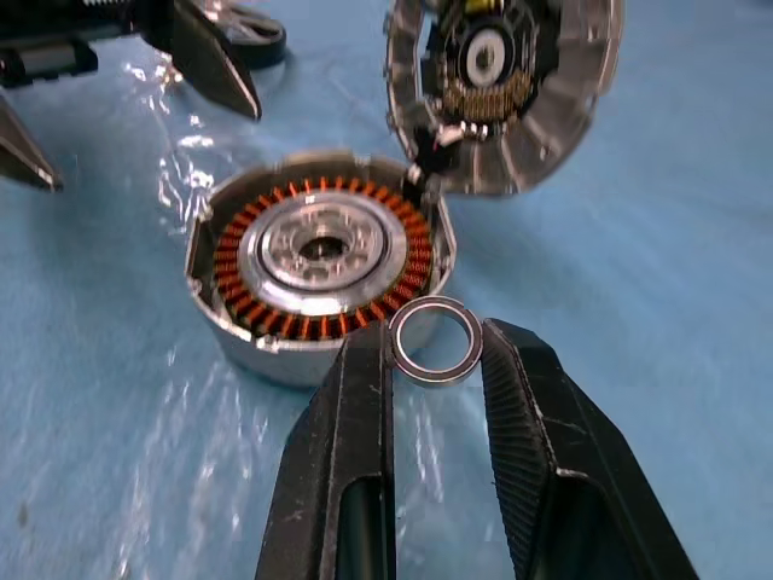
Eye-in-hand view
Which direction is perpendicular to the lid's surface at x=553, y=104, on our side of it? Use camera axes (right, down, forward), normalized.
[-0.81, 0.07, -0.58]
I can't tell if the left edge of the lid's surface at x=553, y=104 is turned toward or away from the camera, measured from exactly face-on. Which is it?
away from the camera
